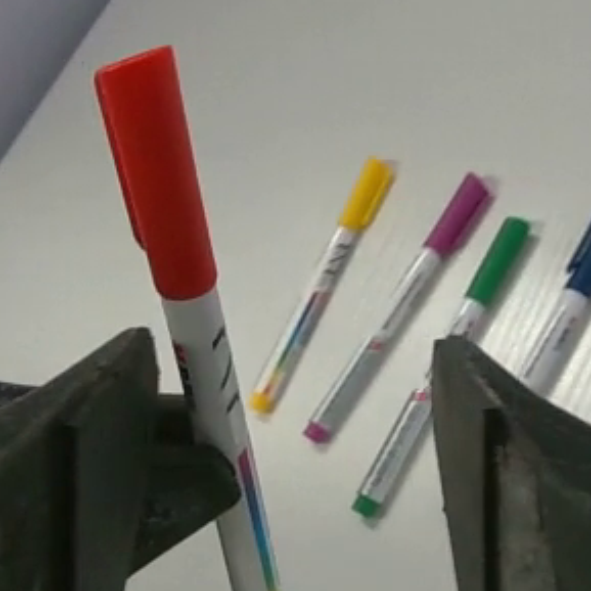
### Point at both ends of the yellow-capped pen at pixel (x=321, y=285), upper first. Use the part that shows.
(x=384, y=161) and (x=257, y=411)

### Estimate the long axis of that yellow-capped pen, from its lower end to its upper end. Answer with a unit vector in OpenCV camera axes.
(0.45, -0.88, 0.13)

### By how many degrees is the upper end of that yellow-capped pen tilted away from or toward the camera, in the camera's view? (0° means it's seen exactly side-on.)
9 deg away

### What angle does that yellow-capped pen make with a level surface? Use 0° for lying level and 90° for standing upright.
2 deg

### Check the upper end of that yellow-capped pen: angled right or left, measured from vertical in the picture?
right

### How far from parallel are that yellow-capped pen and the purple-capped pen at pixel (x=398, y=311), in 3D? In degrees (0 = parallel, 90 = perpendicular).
8 deg

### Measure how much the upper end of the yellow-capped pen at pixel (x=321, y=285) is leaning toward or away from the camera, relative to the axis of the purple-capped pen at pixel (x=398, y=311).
5 deg away

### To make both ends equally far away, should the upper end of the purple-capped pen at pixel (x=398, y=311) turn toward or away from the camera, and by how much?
turn it 6 deg toward the camera

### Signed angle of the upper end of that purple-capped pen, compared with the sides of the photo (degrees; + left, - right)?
-33

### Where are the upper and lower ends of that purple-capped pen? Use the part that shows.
(x=481, y=180) and (x=314, y=442)

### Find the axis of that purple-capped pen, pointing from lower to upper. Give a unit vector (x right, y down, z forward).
(0.55, -0.83, 0.05)

